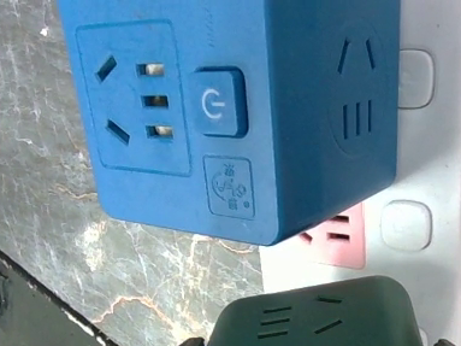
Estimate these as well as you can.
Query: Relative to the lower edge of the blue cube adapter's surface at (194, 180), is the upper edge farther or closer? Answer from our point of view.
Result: Closer.
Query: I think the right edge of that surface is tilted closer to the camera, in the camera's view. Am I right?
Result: Yes.
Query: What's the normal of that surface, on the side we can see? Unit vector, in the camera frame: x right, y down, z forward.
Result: (-0.64, 0.20, -0.74)
